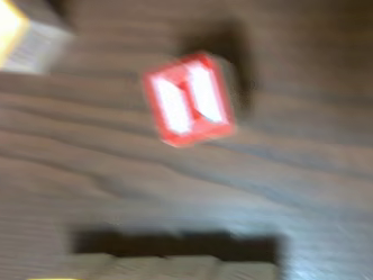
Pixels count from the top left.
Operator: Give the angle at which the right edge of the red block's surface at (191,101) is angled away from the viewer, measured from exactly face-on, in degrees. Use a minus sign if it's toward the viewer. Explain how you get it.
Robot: Normal (right, down, forward): x=-0.34, y=0.14, z=-0.93
Result: -19
